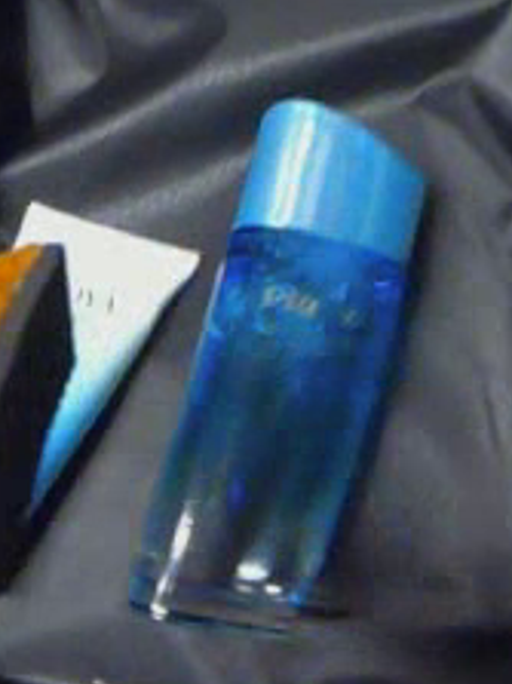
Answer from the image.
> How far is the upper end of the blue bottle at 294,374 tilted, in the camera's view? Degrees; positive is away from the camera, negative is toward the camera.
-2
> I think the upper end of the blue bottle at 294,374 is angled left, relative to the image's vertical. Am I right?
No.
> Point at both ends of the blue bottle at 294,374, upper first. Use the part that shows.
356,109 and 222,629
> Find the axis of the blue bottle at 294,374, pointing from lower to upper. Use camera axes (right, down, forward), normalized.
x=0.21, y=-0.98, z=0.00
